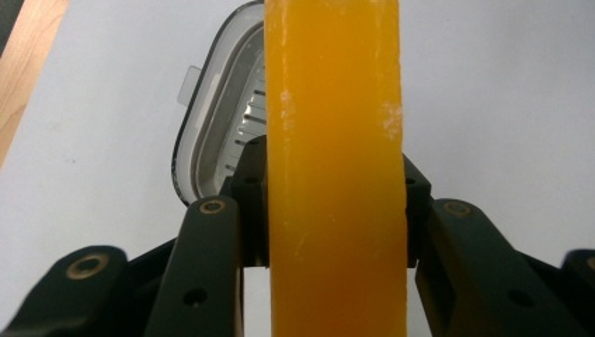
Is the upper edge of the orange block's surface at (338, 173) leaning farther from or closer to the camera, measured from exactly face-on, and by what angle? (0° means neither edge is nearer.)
0°
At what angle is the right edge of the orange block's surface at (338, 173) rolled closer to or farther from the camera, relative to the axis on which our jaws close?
0°
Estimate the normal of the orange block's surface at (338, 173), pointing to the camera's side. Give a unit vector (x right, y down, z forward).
x=0.00, y=-0.01, z=-1.00
